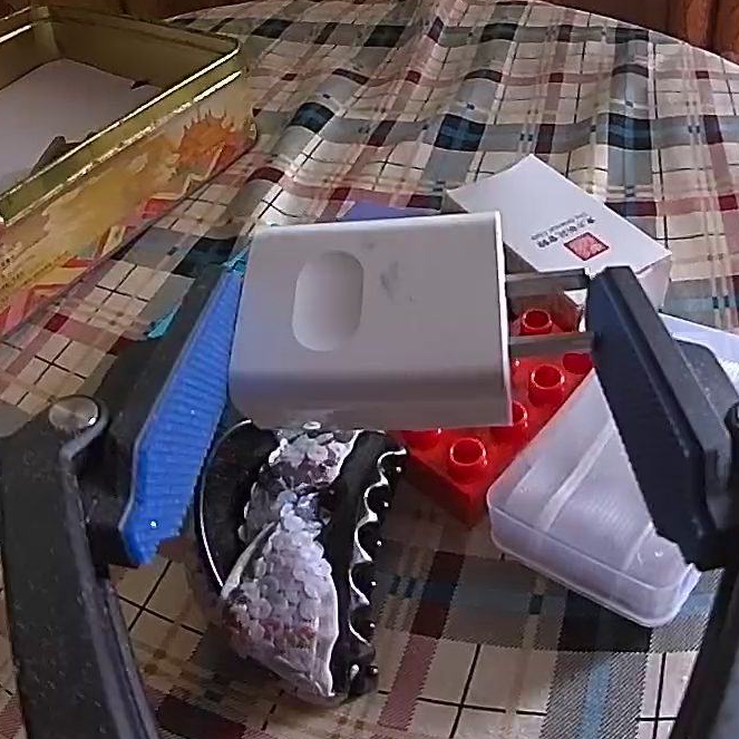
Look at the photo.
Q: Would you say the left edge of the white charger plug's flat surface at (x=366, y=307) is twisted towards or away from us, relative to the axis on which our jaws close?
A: away from us
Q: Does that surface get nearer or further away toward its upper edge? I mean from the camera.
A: further away
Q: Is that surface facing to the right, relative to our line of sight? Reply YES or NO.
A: NO
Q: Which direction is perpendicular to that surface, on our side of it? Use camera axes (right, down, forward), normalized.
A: [-0.19, -0.37, -0.91]
